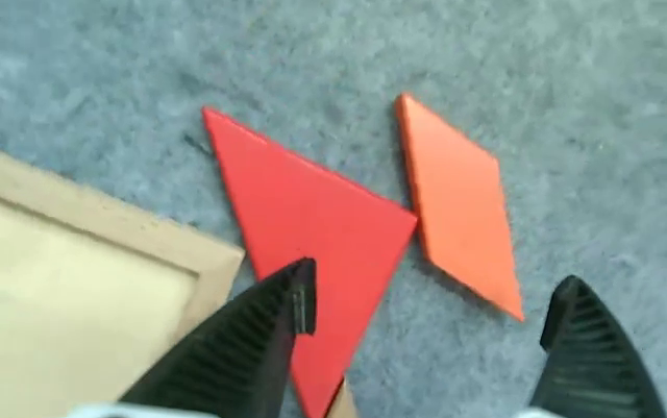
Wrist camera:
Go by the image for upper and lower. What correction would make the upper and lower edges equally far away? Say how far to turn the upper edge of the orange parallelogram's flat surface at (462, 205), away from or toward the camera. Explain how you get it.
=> Normal (right, down, forward): x=0.13, y=0.04, z=-0.99
Result: Turn it 2° away from the camera.
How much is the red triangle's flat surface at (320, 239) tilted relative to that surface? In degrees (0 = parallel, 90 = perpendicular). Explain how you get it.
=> Normal (right, down, forward): x=0.05, y=0.08, z=-1.00
Other normal: x=0.13, y=0.04, z=-0.99
Result: 5°.
